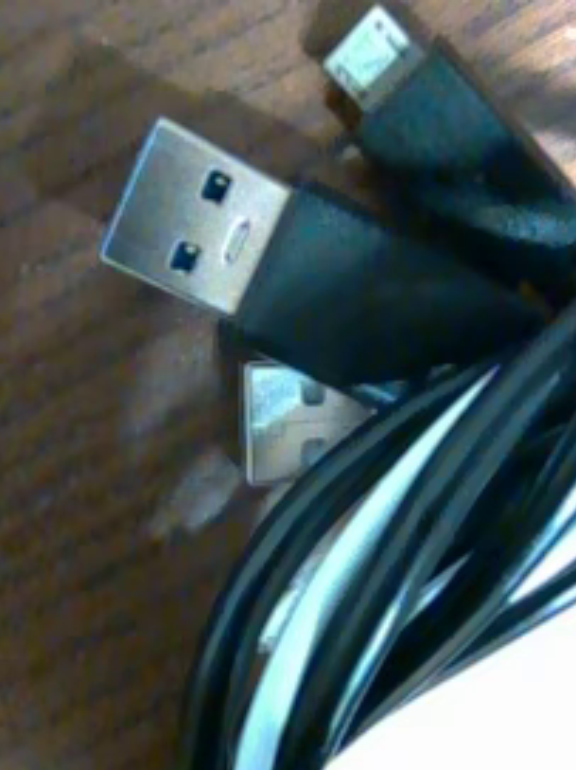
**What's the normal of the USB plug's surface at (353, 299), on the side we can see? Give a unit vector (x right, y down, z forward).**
(0.19, 0.21, -0.96)

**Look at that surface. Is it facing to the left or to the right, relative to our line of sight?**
To the right.

